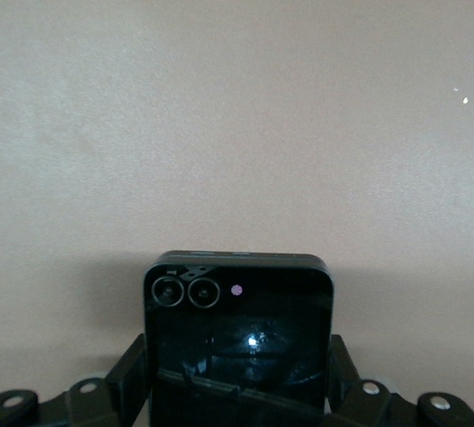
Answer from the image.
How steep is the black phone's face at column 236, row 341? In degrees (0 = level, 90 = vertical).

13 deg

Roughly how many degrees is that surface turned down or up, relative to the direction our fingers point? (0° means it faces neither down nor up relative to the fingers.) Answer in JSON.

{"direction": "down", "degrees": 1}

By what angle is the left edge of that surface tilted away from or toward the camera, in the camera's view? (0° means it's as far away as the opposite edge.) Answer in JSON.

{"direction": "away", "degrees": 3}

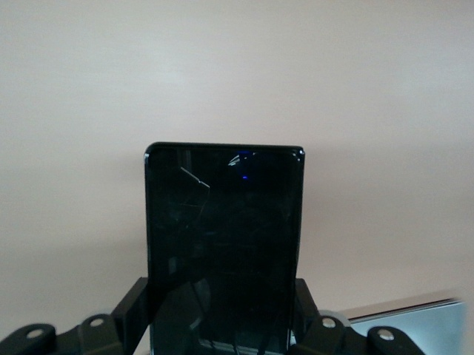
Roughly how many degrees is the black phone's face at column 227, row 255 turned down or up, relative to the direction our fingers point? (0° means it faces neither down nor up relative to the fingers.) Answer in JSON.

{"direction": "down", "degrees": 3}

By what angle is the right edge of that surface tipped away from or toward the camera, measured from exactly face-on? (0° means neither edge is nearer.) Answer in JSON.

{"direction": "toward", "degrees": 9}

